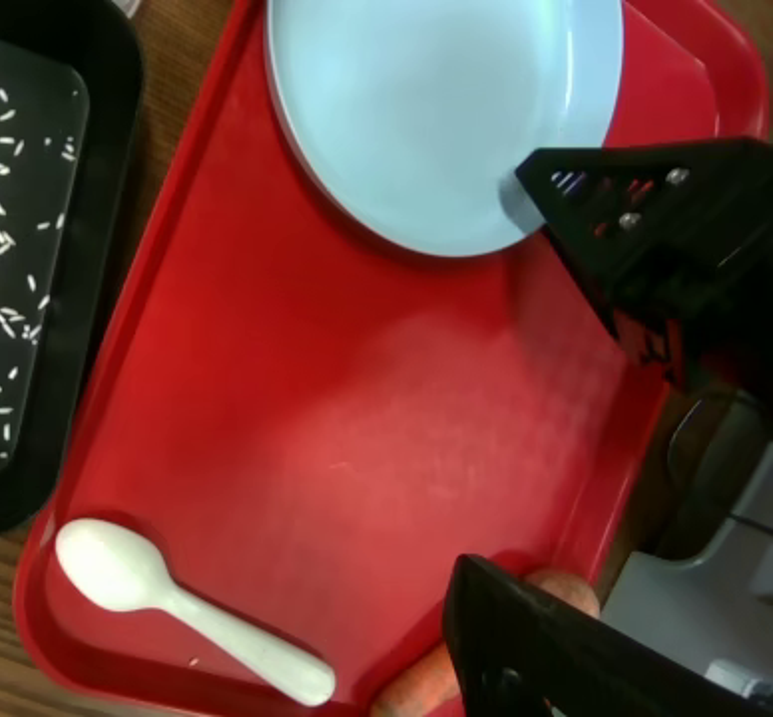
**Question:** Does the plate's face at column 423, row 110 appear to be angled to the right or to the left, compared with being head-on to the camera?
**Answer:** to the right

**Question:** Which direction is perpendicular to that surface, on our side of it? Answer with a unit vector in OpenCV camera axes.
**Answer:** (0.61, 0.08, -0.78)

